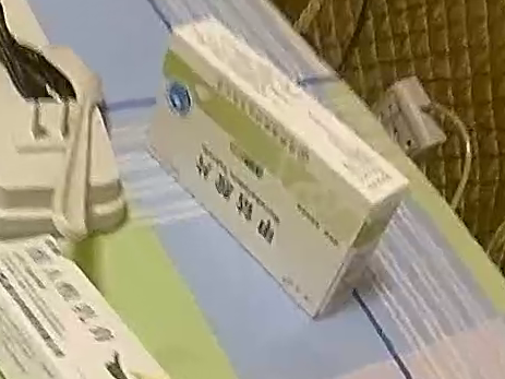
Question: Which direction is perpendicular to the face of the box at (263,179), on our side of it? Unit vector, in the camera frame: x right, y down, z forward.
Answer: (-0.68, 0.32, -0.66)

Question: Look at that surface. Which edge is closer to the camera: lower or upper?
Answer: upper

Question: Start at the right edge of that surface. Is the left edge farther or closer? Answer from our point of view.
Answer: farther

